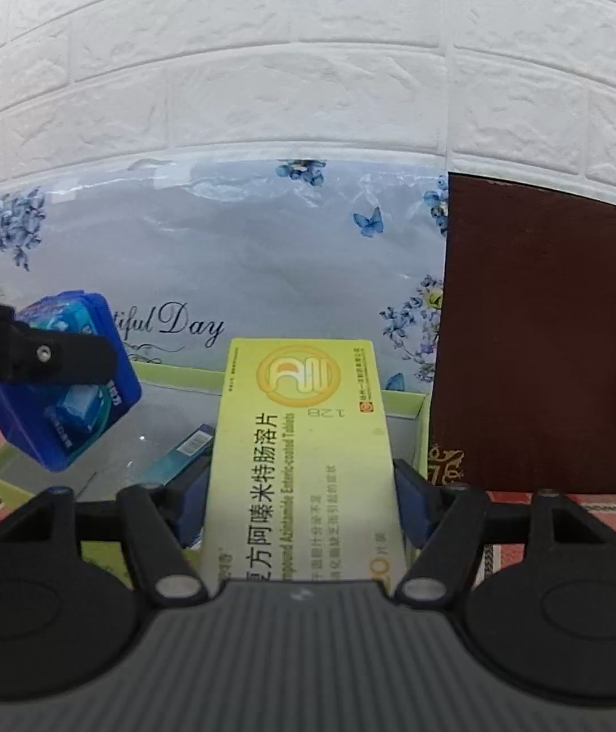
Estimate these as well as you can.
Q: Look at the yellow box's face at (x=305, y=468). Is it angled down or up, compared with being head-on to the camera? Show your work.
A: Normal (right, down, forward): (0.04, -0.67, -0.74)
Result: up
